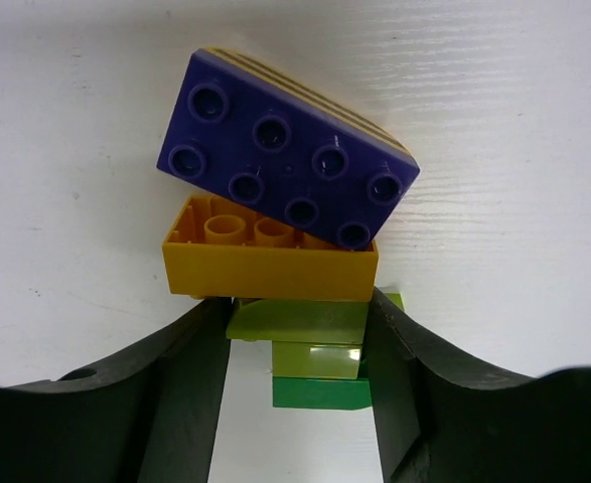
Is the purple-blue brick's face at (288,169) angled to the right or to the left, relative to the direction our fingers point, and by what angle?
2° to the right

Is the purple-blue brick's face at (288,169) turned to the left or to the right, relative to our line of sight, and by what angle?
1° to the left

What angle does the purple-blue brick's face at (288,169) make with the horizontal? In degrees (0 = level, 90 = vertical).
2°

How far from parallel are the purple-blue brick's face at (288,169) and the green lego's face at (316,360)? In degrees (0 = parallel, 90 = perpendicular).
6°

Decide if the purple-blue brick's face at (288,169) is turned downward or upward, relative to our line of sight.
downward

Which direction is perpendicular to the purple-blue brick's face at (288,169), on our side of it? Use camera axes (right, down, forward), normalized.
[0.00, 0.54, -0.84]

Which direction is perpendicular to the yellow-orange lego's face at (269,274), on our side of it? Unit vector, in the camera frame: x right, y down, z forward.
[-0.02, 0.52, -0.85]

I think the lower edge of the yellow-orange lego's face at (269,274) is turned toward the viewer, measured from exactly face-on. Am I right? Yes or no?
no

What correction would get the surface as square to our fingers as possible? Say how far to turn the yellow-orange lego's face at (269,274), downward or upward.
turn it 18° downward

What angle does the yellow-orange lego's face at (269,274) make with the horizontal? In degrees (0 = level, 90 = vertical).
3°

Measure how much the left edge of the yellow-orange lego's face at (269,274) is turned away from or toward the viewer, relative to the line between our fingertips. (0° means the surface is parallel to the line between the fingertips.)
1° toward the viewer

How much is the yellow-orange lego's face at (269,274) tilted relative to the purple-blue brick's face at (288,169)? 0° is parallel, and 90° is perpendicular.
2°

